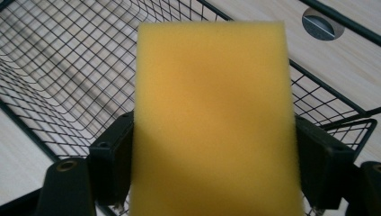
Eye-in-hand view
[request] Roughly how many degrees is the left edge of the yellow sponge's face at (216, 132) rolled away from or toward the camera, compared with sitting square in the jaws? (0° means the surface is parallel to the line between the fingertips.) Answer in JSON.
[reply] {"direction": "away", "degrees": 1}
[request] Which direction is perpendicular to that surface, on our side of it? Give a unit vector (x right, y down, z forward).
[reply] (-0.01, -0.17, -0.99)
